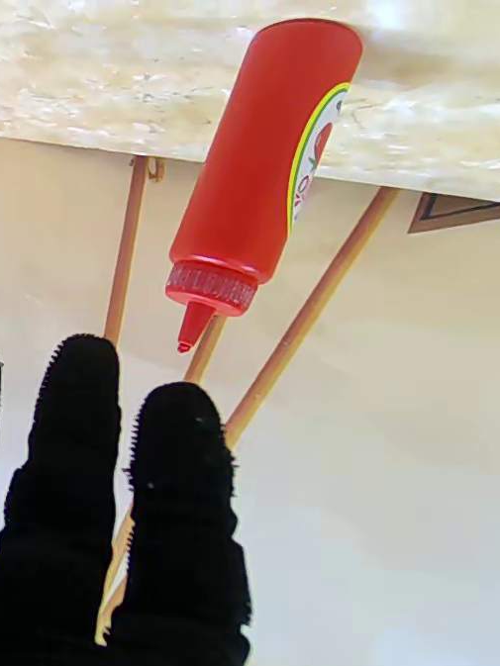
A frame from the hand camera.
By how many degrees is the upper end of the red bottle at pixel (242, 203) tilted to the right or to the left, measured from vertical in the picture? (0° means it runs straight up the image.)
right by 24 degrees

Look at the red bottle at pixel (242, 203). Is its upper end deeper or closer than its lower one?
deeper

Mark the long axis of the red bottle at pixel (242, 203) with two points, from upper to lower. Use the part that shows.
(322, 20) and (177, 350)

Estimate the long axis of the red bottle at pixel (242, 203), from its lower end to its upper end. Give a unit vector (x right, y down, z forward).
(0.35, -0.93, 0.11)

